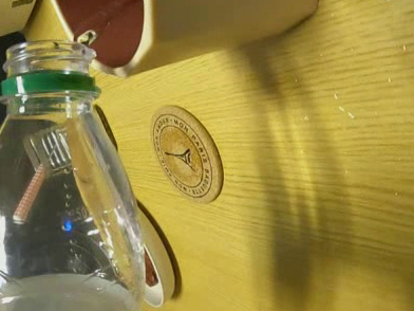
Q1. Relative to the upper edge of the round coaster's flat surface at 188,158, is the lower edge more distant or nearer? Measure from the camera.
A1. more distant

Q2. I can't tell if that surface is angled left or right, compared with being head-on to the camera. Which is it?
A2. left

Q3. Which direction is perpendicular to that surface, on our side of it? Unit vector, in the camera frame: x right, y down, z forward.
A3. [-0.78, 0.32, -0.53]

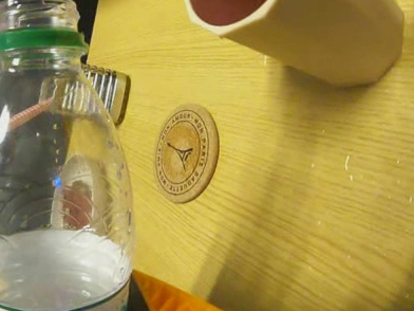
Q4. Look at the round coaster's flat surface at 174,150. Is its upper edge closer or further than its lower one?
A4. further

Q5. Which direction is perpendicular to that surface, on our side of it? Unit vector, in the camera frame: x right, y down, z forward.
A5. [-0.77, -0.18, -0.61]

